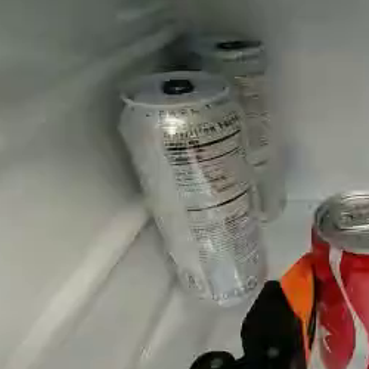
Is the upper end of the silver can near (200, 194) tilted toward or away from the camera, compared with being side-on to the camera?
toward the camera
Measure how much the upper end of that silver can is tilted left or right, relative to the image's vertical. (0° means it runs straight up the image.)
left by 17°
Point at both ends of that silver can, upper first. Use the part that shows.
(163, 72) and (234, 305)
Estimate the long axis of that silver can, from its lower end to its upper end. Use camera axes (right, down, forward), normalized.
x=-0.24, y=-0.86, z=-0.45
